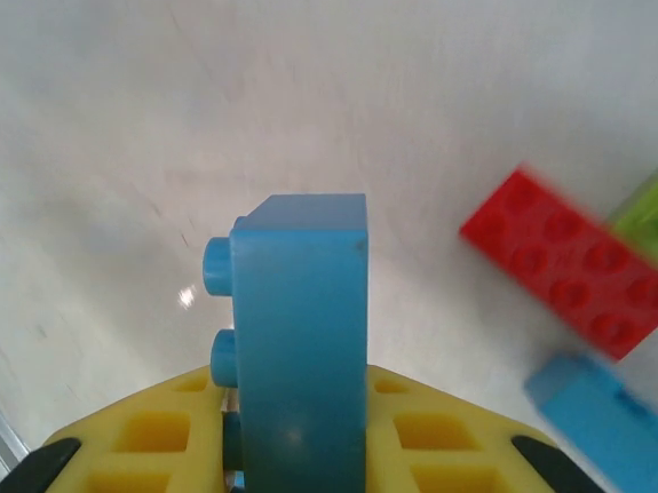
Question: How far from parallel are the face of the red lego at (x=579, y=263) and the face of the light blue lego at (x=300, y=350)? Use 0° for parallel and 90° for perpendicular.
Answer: 20°

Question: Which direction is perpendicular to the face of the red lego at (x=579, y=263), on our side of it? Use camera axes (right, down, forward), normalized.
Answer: x=-0.28, y=-0.03, z=-0.96

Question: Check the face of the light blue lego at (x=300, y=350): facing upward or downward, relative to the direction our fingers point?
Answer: Upward

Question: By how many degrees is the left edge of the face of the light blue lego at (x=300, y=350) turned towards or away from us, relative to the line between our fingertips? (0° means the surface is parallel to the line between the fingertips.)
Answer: 7° away from us

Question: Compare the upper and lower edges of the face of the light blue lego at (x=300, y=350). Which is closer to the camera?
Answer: The upper edge

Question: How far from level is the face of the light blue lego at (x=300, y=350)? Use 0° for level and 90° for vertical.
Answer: 19°

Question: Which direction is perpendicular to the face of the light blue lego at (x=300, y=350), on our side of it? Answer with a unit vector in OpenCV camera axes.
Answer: x=-0.04, y=0.22, z=-0.97

